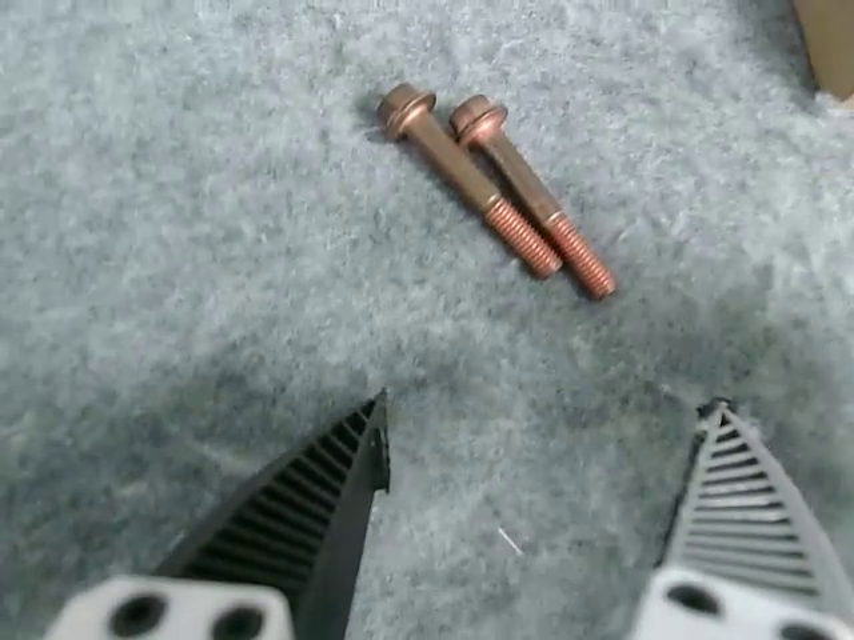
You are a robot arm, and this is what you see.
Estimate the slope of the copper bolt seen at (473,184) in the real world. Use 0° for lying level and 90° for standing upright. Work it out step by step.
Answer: Ends: lower (553,273); upper (389,91)
Axis, upper to lower (right, down, forward): x=0.66, y=0.75, z=-0.06
Up: x=0.16, y=-0.33, z=-0.93
Result: 5°
